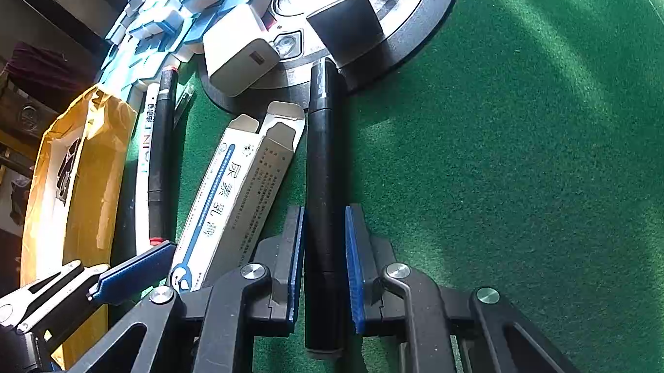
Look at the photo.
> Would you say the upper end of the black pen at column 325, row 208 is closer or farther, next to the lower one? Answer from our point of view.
farther
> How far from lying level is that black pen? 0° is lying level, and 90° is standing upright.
5 degrees
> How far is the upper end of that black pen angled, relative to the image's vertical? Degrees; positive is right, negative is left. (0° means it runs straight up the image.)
0
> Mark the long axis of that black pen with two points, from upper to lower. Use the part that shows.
column 326, row 57 and column 324, row 358
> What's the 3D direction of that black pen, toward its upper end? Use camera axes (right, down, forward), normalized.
x=-0.01, y=-0.92, z=0.39
